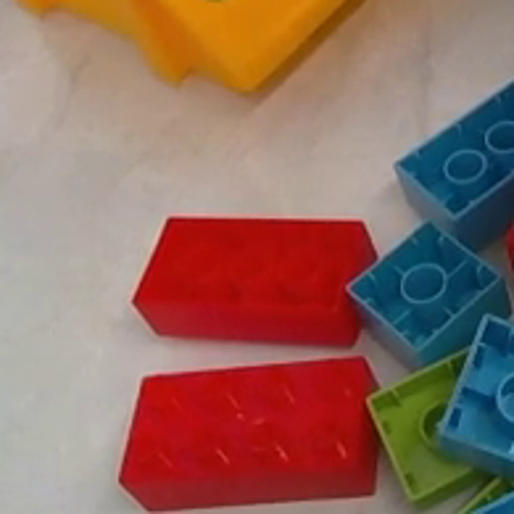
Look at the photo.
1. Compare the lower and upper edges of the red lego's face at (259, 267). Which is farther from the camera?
the upper edge
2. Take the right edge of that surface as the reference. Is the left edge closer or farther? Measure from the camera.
farther
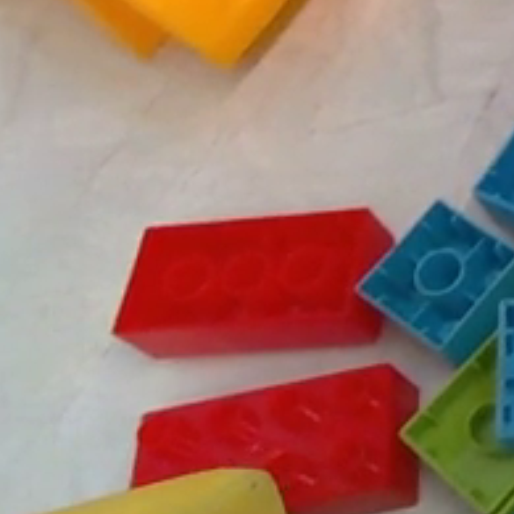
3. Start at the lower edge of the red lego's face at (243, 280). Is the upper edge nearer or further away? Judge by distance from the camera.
further away
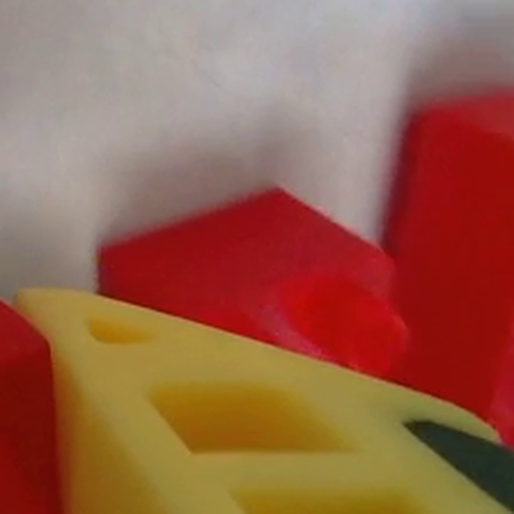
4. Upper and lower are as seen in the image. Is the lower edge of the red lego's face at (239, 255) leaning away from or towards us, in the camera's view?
towards us
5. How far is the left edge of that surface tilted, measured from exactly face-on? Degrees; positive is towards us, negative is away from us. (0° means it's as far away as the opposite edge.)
7
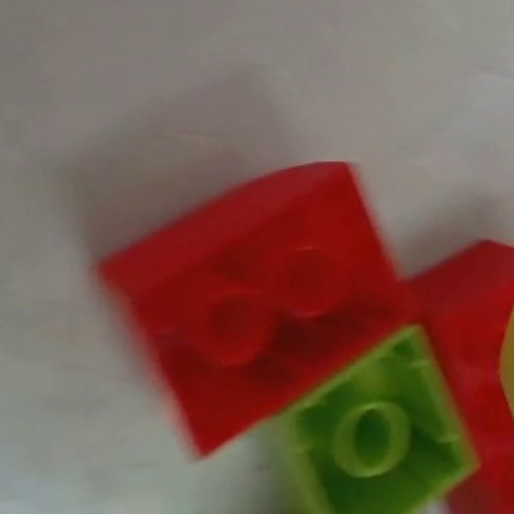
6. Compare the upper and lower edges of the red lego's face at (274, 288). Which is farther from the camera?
the lower edge
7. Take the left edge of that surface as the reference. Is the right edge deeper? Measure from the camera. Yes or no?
yes
